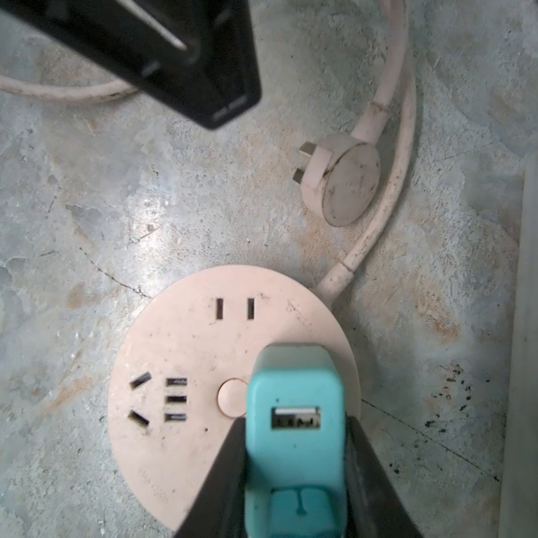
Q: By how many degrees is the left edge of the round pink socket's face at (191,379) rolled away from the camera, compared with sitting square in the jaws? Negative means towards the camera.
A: 1
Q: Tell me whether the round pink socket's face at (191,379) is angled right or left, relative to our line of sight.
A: left
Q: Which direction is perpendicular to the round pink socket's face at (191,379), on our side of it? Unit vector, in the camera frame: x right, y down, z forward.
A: [-0.08, -0.06, -1.00]
